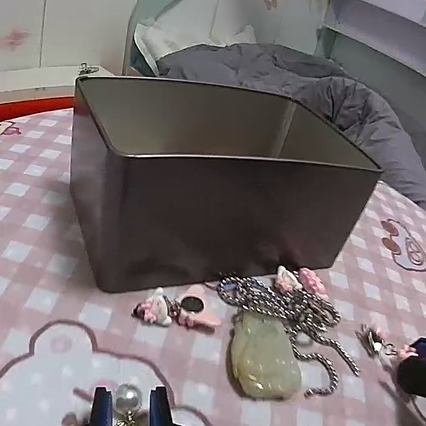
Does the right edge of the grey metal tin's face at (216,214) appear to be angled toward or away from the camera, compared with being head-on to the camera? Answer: away
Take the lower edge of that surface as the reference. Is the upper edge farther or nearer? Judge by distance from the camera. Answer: nearer
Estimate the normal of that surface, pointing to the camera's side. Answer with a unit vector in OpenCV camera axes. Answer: x=0.40, y=0.60, z=-0.69
